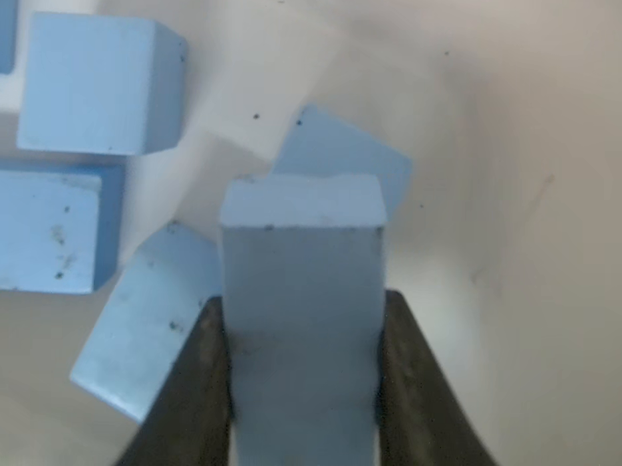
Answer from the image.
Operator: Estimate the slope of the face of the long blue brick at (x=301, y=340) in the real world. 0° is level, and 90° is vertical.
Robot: 20 deg.
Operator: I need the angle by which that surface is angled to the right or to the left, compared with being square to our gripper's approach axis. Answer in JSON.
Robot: {"direction": "right", "degrees": 2}
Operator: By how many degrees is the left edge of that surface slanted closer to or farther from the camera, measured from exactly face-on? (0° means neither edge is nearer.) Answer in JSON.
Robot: {"direction": "closer", "degrees": 2}
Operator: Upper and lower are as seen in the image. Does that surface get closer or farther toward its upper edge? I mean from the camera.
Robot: Closer.
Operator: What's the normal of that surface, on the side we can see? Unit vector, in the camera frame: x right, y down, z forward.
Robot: [0.04, 0.56, -0.83]
